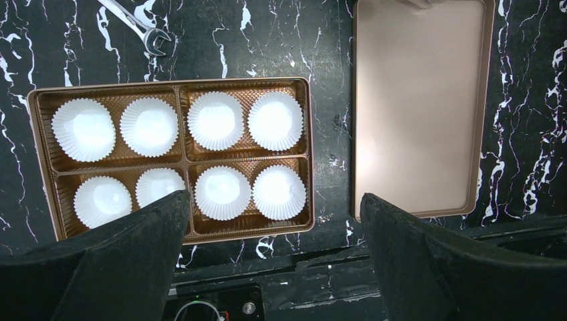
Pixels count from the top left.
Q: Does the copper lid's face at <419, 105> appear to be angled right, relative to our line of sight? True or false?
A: True.
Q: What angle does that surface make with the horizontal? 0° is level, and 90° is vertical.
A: 0°.
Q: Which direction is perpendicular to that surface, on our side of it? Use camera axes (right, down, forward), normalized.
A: (0.14, 0.17, -0.97)
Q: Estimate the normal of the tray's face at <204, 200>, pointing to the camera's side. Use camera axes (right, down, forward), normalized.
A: (0.13, 0.17, -0.98)
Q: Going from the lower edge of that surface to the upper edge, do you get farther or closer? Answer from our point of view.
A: Closer.
